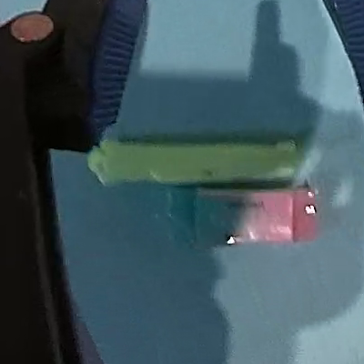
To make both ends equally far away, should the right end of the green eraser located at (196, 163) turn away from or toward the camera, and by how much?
Turn it 6 degrees toward the camera
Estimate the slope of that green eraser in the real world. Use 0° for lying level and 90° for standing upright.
3 degrees
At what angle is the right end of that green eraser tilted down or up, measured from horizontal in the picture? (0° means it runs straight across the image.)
1 degree down
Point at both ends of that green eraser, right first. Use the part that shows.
(305, 160) and (88, 158)
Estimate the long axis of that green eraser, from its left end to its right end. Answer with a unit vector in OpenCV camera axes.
x=1.00, y=0.00, z=0.08
